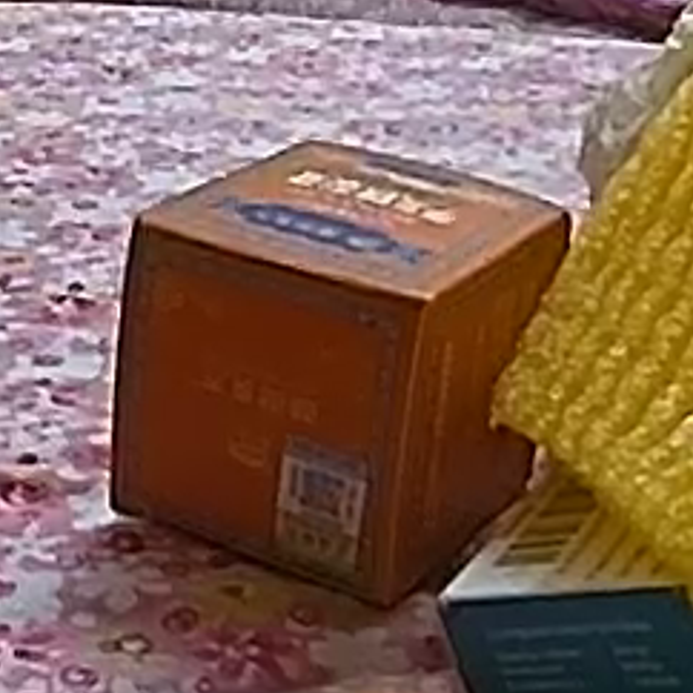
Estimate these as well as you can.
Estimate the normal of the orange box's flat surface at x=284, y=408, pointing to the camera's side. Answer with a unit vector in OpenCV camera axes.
[-0.43, 0.32, -0.85]

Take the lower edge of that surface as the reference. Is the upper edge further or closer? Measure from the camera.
closer

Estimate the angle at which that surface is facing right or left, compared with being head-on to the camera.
left by 29°

